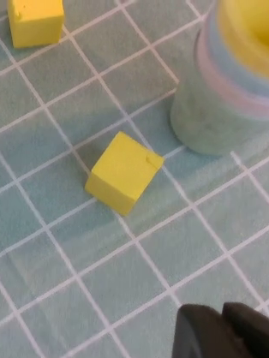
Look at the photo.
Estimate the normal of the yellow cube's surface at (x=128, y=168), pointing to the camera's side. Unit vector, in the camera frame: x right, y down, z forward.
x=0.18, y=-0.34, z=-0.92
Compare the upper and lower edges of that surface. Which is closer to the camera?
lower
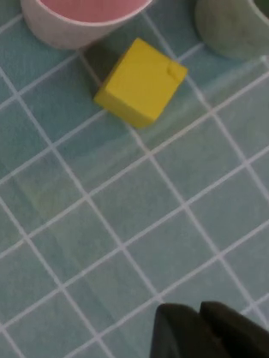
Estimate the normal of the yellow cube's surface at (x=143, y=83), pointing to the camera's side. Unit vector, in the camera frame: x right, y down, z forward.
x=0.23, y=-0.04, z=-0.97
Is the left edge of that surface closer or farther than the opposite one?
closer
